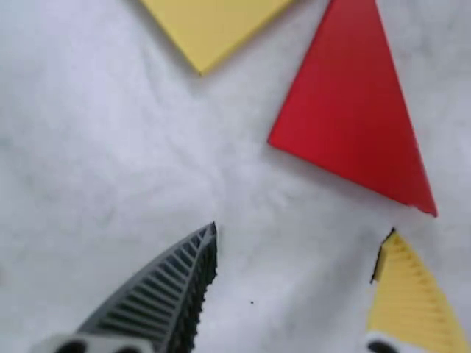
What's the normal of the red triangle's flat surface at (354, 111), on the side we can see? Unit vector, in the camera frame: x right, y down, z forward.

[-0.05, 0.16, -0.99]

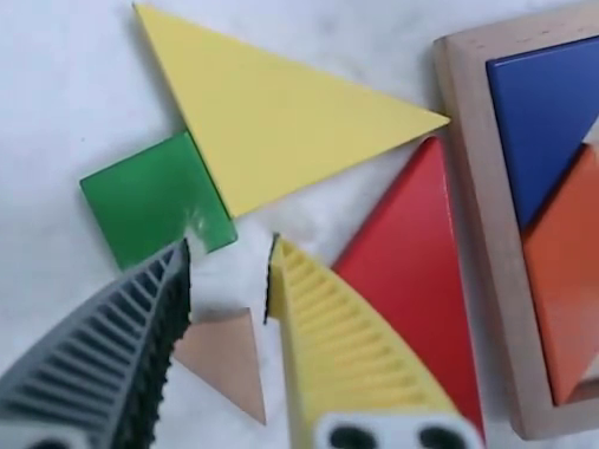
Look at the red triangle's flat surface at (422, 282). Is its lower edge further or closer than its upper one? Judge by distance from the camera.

Further.

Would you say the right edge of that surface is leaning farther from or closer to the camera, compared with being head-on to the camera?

Farther from the camera.

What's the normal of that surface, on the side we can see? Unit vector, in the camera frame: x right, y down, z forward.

[0.12, 0.14, -0.98]

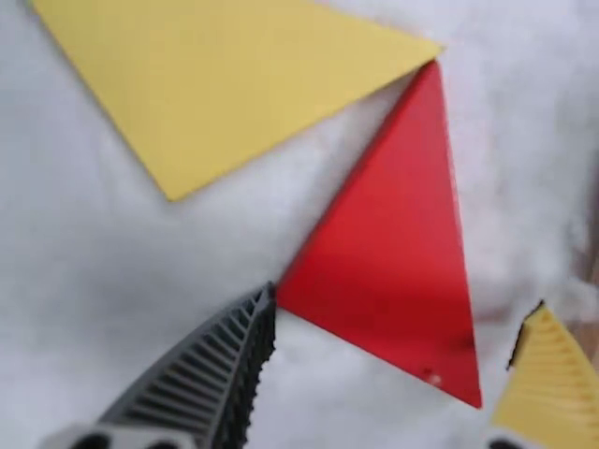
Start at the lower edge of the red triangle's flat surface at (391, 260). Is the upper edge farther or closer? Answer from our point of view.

Closer.

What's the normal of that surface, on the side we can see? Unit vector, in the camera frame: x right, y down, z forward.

[0.00, 0.38, -0.93]

